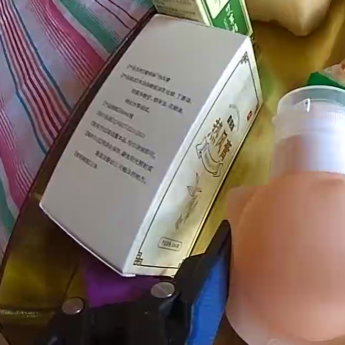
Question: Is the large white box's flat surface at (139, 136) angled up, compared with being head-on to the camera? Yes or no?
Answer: Yes

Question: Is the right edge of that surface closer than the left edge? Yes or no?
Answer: Yes

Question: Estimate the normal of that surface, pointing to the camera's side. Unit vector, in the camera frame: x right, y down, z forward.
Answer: [-0.39, -0.31, -0.87]

